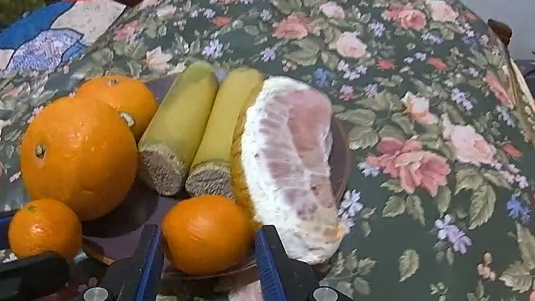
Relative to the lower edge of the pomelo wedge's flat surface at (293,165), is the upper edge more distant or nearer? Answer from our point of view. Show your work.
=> Normal (right, down, forward): [0.43, -0.57, -0.70]
Result: more distant
